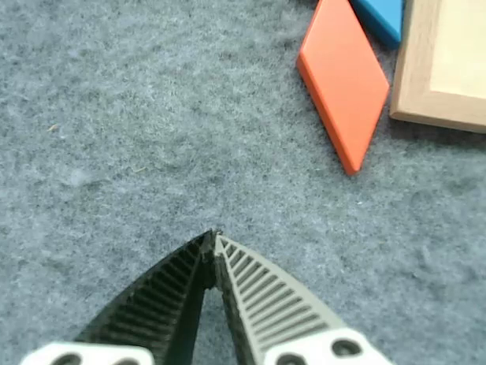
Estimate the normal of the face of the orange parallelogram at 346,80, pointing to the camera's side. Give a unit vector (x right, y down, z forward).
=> (-0.04, -0.10, -0.99)
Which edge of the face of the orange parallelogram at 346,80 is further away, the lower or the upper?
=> upper
